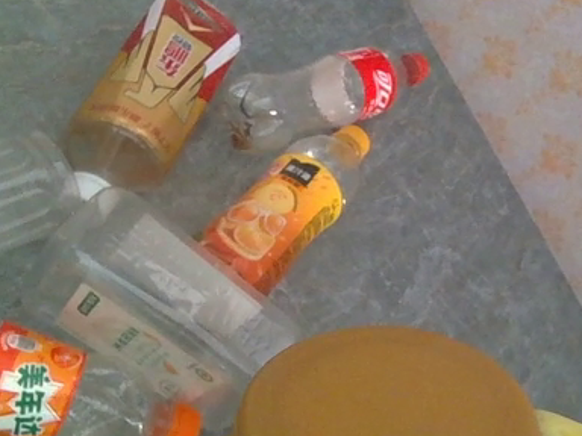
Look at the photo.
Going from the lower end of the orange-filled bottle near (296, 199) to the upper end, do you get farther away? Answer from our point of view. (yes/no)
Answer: Yes
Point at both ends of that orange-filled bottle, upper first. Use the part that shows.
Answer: (360, 128) and (231, 271)
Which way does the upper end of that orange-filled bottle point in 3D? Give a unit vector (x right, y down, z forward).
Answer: (0.50, -0.57, 0.65)
